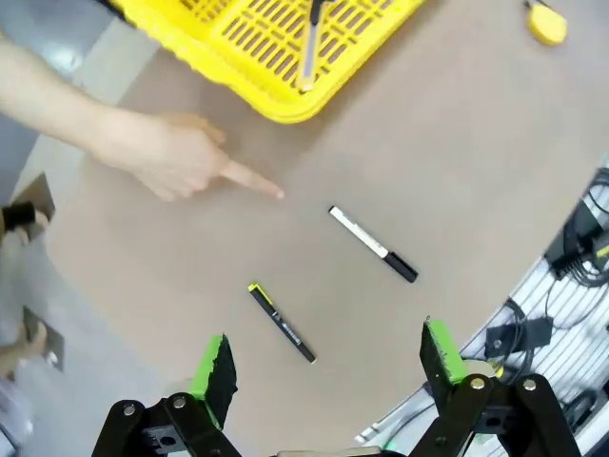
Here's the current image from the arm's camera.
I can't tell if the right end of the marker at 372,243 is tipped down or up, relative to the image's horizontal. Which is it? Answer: down
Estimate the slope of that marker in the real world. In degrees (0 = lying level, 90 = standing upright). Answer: 4°
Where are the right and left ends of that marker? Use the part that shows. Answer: 415,279 and 329,209
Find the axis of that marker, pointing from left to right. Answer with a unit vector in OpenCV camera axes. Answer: x=0.78, y=0.63, z=-0.08
